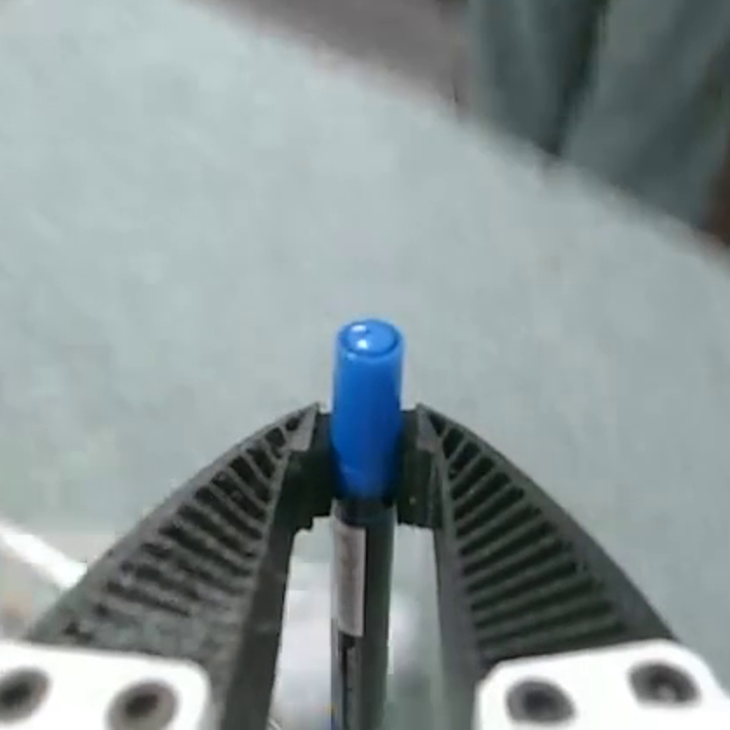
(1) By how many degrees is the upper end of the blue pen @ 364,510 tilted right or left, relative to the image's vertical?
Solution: 1° right
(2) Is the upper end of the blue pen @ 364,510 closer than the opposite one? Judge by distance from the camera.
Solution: yep
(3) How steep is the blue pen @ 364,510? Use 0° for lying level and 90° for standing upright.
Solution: 60°
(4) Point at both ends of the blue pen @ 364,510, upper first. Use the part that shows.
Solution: 369,319 and 359,729
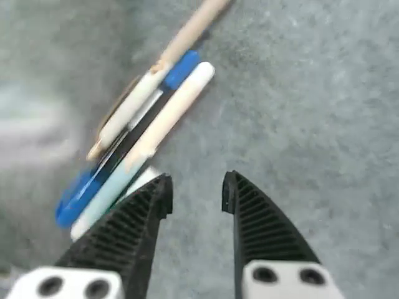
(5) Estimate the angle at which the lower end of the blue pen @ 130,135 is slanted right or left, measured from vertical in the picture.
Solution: 39° left
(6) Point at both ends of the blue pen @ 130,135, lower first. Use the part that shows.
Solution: 56,224 and 196,52
